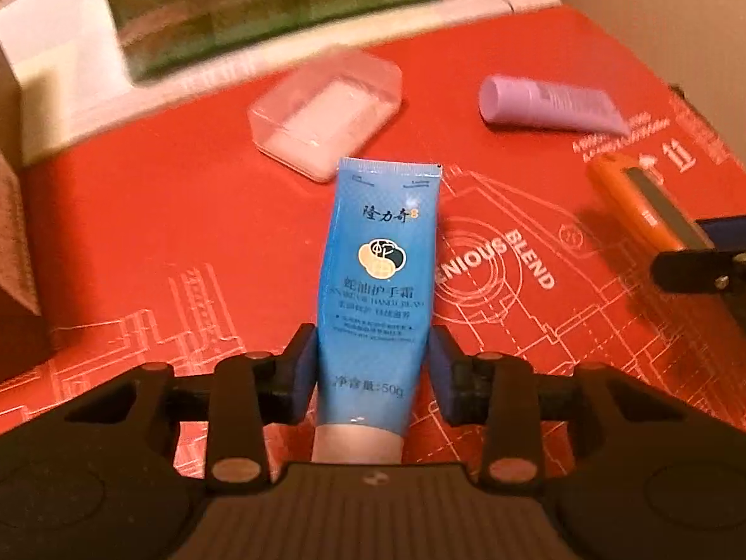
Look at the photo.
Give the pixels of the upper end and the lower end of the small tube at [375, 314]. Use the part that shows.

[387, 160] and [362, 467]

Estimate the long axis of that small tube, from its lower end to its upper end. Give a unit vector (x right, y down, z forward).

x=0.08, y=-0.88, z=0.47

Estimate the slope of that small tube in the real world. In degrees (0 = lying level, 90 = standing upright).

2°

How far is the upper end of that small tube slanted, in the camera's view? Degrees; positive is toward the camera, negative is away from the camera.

-27

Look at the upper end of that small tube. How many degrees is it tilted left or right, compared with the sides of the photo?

right by 5°

